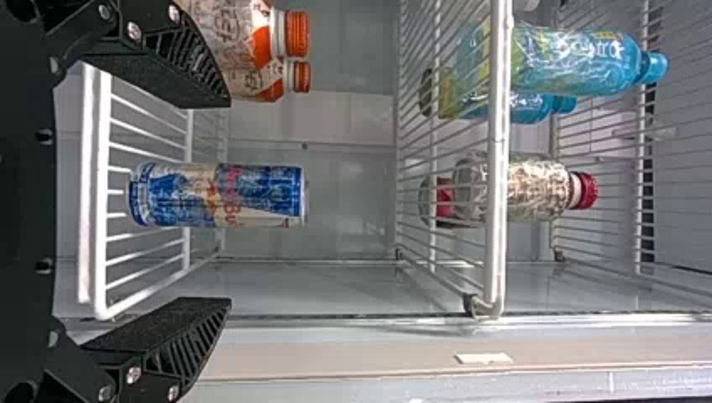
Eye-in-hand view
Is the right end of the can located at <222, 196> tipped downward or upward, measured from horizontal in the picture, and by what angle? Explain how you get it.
Ends: right <305, 194>; left <127, 199>
Result: 1° up
